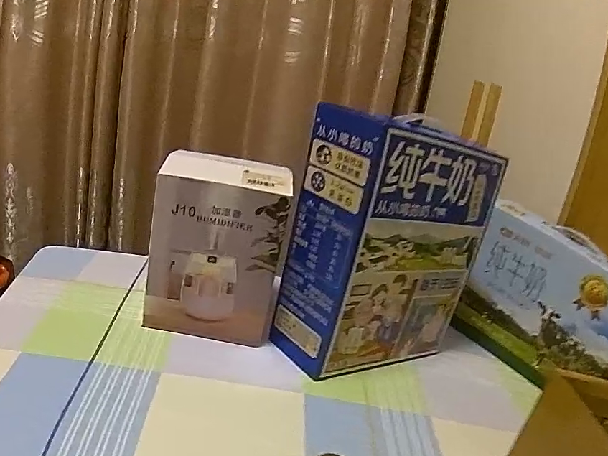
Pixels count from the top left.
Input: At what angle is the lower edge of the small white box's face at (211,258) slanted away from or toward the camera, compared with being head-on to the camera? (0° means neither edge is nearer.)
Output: 22° away
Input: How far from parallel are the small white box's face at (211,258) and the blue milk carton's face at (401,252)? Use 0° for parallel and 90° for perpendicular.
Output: 35°
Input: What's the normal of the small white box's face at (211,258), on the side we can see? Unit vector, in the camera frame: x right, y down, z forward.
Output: [0.06, 0.31, -0.95]
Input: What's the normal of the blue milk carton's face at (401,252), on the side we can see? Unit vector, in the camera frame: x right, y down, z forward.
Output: [0.61, 0.36, -0.71]
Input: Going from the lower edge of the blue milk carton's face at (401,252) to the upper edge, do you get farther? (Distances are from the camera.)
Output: nope
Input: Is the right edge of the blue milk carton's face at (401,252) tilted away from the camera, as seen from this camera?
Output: yep
